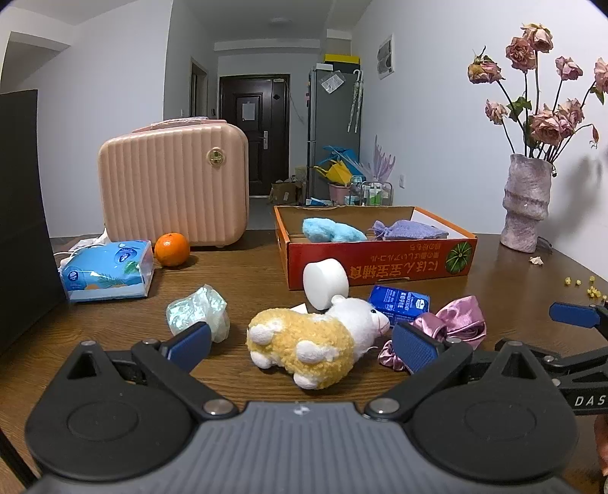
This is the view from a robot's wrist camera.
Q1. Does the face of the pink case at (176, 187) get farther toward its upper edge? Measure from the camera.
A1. No

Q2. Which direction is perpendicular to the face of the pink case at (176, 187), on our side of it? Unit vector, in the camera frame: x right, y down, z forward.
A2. (0.11, 0.35, -0.93)

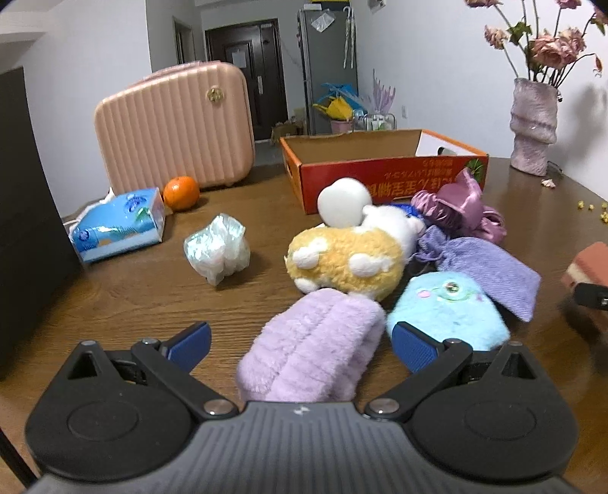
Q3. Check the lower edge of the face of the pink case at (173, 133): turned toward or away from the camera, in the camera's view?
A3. Away

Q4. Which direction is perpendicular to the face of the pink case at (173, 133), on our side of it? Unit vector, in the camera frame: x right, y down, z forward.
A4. (0.13, 0.52, -0.84)

